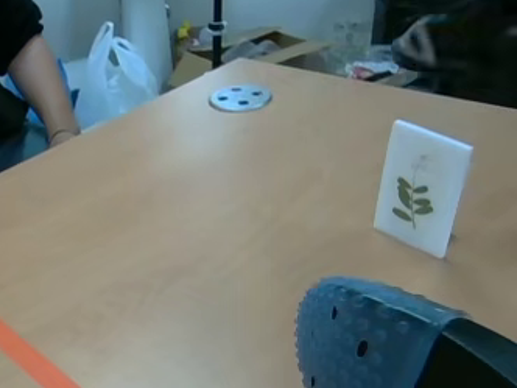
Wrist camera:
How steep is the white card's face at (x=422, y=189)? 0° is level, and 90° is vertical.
87°
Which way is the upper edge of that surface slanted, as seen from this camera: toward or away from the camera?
toward
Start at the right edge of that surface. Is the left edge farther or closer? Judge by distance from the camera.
farther
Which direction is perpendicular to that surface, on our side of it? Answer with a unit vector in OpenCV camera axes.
[-0.58, 0.36, -0.73]
